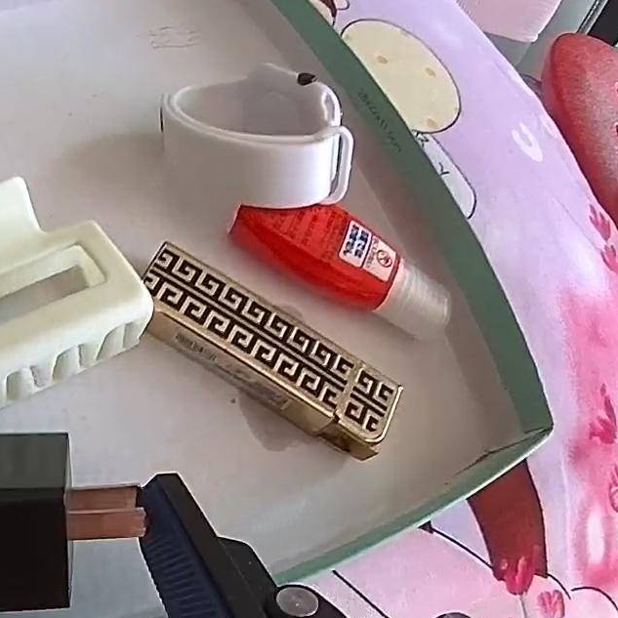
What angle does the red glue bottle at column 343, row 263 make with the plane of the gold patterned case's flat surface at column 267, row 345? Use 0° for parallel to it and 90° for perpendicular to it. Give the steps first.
Ends: right column 447, row 317; left column 235, row 213
Axis, left to right (right, down, forward): (0.90, 0.39, 0.21)
Other normal: (0.36, -0.39, -0.85)
Result: 0 degrees
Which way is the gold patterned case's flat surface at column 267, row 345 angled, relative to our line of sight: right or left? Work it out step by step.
Normal (right, down, forward): (0.36, -0.39, -0.85)
Result: right
